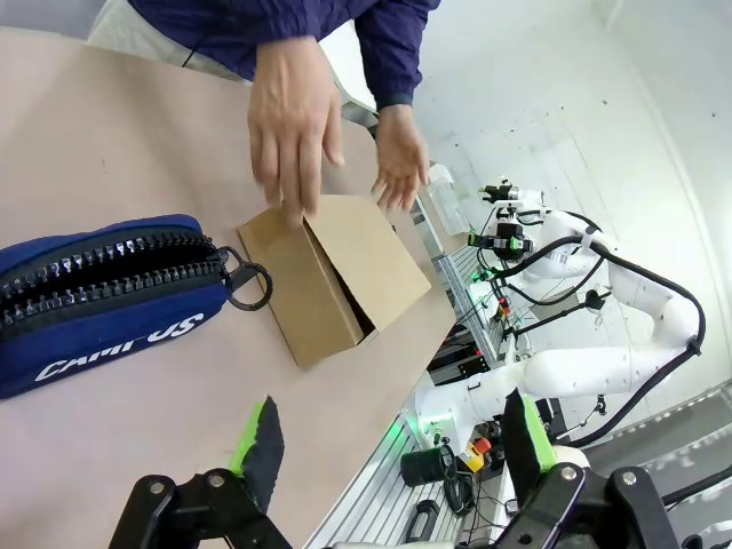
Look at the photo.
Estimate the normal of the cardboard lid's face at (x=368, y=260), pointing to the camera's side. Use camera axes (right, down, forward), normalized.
(0.75, -0.52, -0.42)
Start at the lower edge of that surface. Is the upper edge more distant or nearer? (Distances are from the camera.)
More distant
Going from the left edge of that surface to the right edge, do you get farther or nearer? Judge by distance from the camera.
Farther
